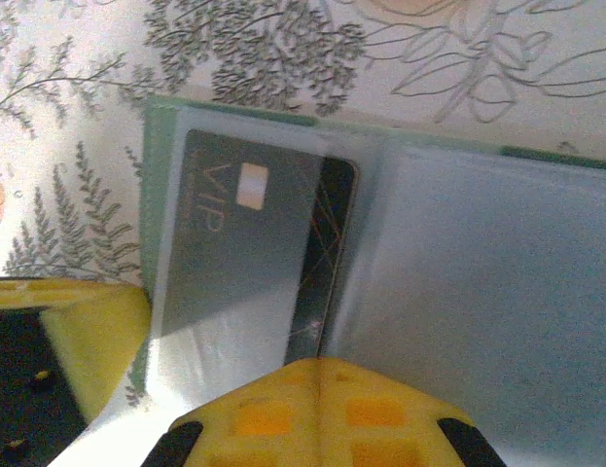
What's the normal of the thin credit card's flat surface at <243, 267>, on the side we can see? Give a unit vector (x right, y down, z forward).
(-0.49, 0.09, -0.86)

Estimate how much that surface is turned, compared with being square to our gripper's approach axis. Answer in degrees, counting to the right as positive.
-30

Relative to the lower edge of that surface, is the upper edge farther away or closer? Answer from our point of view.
Closer.

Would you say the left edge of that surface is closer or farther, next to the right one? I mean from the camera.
Farther.

